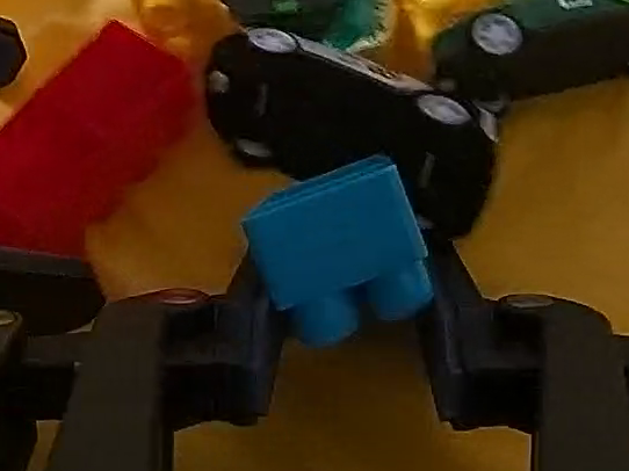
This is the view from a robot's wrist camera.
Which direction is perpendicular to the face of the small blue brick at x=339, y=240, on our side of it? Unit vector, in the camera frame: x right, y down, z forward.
x=0.03, y=0.24, z=-0.97
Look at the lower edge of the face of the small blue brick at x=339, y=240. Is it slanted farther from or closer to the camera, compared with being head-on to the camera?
Farther
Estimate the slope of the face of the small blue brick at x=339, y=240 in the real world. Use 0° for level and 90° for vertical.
40 degrees
